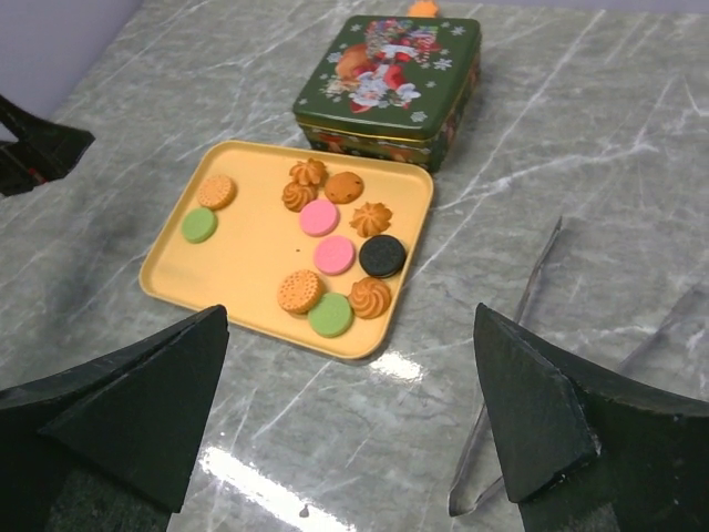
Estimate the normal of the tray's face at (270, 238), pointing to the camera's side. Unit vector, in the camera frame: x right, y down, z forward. x=-0.30, y=-0.42, z=-0.86
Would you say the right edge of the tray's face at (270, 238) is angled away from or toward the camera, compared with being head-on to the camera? toward
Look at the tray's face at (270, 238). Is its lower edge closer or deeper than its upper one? closer
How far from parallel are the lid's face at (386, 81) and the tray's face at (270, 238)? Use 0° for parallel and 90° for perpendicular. 3 deg
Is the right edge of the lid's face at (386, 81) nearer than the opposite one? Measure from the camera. yes
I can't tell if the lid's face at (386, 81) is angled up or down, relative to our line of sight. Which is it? up
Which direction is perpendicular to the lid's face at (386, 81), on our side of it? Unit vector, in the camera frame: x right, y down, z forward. x=-0.27, y=-0.44, z=-0.86
